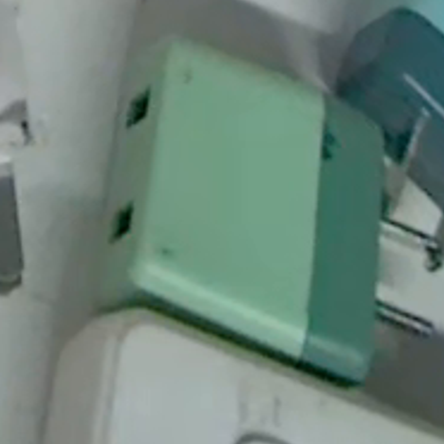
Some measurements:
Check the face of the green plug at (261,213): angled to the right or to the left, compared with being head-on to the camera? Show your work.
Normal (right, down, forward): x=0.36, y=-0.13, z=-0.92
Result: to the right
